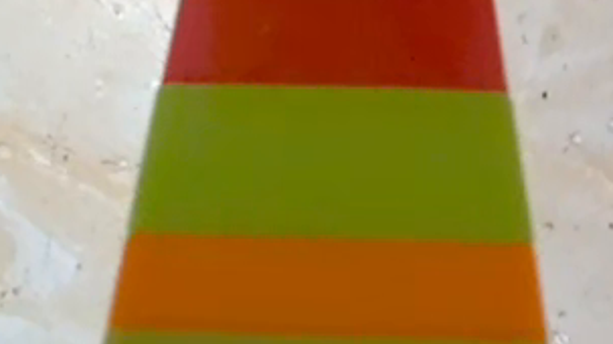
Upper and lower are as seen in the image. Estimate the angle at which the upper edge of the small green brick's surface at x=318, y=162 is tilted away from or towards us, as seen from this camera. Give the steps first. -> Normal (right, down, forward): [-0.01, -0.78, -0.62]
Result: 52 degrees away
